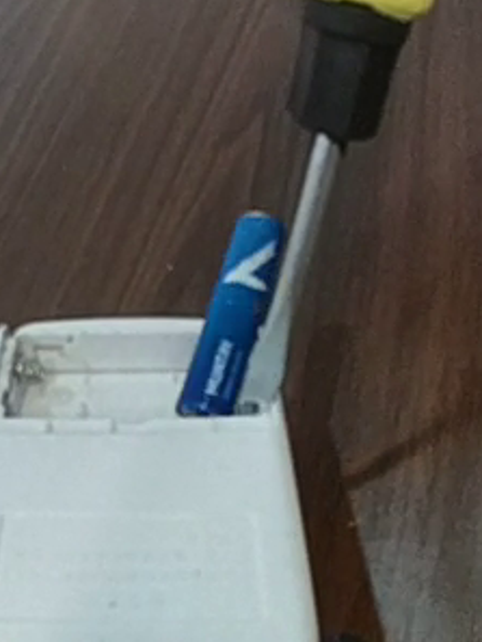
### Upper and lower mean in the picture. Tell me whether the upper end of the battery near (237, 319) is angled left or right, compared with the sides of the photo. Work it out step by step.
Ends: upper (273, 216); lower (198, 420)
Result: Right.

